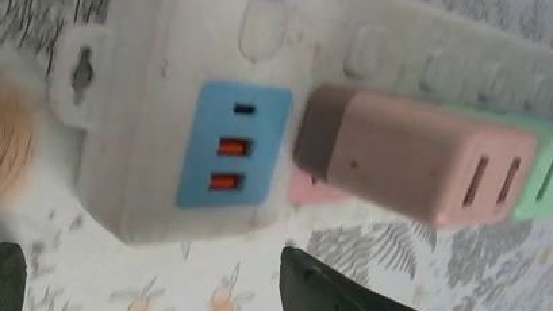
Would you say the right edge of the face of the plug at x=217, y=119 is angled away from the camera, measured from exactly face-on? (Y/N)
Y
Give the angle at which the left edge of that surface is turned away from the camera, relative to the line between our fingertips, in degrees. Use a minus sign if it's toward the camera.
-30
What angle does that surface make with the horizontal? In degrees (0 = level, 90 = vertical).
3 degrees.
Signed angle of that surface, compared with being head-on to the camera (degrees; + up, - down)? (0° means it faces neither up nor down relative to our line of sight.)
-20
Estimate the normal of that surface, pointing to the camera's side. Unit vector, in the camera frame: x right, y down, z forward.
(0.66, 0.33, -0.67)
